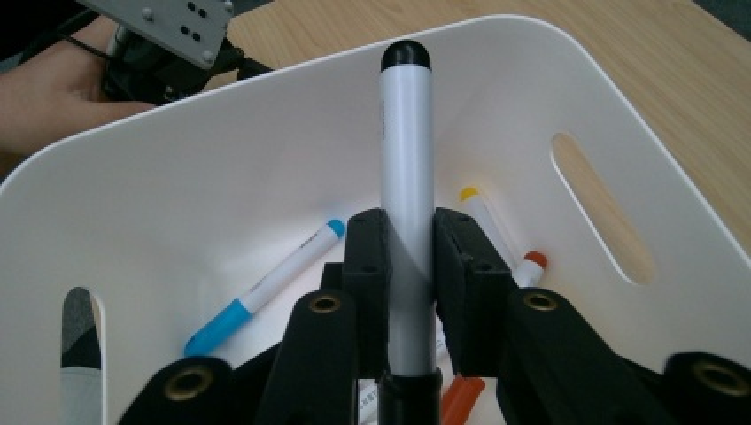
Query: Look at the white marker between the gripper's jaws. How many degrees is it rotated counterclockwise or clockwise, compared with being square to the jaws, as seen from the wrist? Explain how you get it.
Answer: Ends: upper (x=406, y=41); lower (x=414, y=376)
Axis, lower to upper (right, down, forward): [-0.02, -1.00, 0.02]
Fingers: [-0.01, -0.29, 0.96]
Result: counterclockwise by 2°
